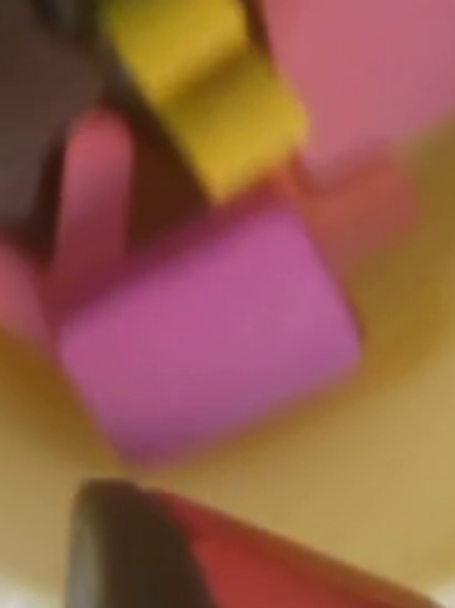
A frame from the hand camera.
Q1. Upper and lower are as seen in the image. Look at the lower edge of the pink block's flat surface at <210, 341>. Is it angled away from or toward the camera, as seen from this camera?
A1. away

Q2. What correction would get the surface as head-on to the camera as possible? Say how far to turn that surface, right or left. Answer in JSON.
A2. {"turn": "left", "degrees": 12}

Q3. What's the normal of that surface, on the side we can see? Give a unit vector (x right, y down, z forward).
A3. x=0.21, y=0.30, z=-0.93

